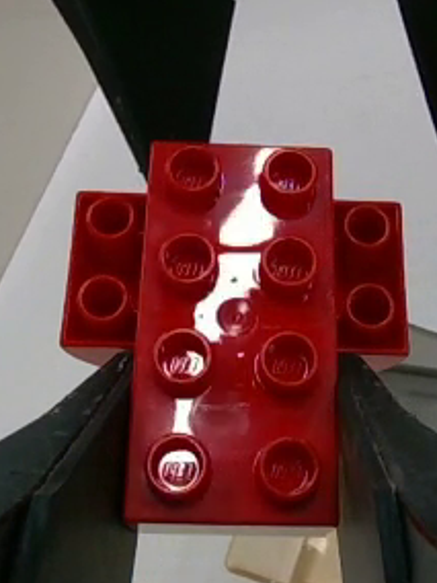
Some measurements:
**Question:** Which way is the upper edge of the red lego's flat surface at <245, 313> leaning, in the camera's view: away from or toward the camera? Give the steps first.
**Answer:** Normal (right, down, forward): (-0.04, -0.40, -0.92)
Result: Away.

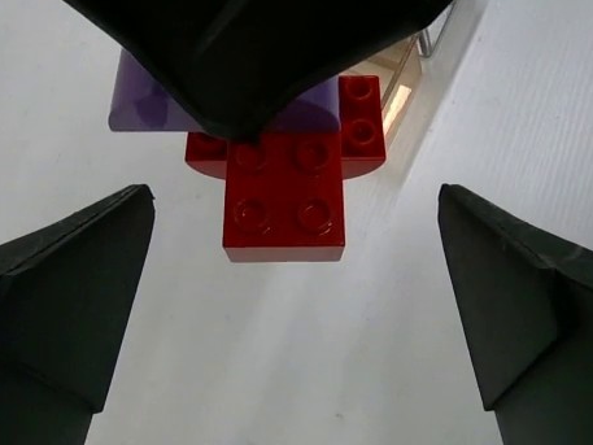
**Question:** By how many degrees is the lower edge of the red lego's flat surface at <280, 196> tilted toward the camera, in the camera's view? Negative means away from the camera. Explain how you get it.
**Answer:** Normal (right, down, forward): (-0.10, -0.02, -1.00)
Result: 4

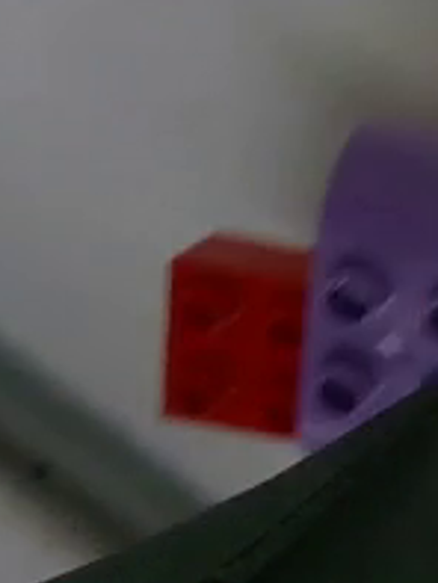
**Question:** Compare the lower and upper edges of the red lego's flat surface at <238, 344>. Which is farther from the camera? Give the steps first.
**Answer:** Normal (right, down, forward): (-0.50, 0.34, -0.80)
Result: Lower.

